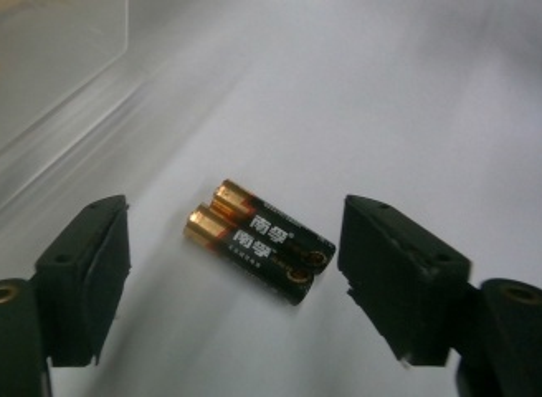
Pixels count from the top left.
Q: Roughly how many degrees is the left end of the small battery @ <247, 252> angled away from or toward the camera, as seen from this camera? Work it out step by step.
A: Ends: left <189, 216>; right <308, 291>
Axis, right to left (right, down, forward): (-0.85, -0.52, 0.03)
Result: 0°.
